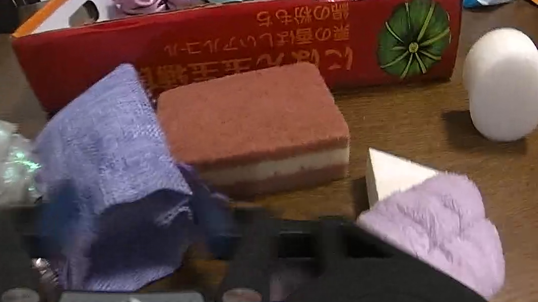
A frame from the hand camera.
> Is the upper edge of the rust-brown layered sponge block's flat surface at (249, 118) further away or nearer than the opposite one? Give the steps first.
Normal (right, down, forward): x=-0.04, y=-0.71, z=-0.70
Result: Further away.
